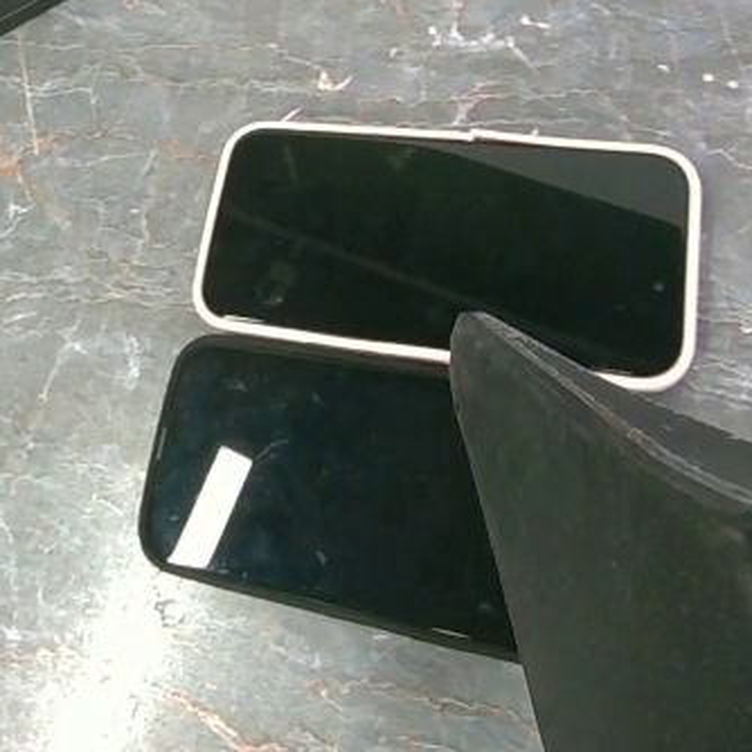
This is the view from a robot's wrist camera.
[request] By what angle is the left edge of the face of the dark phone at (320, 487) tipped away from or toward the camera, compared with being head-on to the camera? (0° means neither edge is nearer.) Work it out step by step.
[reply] Normal (right, down, forward): x=-0.14, y=-0.18, z=-0.97
Result: Away by 11°
